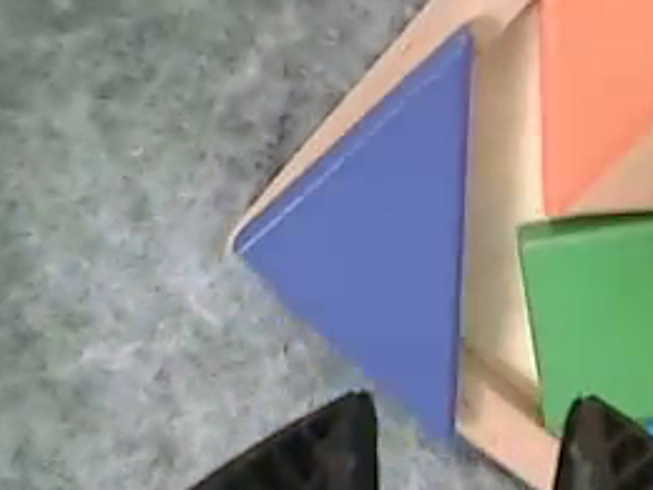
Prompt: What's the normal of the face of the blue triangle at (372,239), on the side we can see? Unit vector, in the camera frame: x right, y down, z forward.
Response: [-0.12, 0.45, -0.88]

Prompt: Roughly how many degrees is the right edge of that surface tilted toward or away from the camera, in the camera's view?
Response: Toward by 6 degrees.

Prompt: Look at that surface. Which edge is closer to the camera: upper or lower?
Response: Upper.

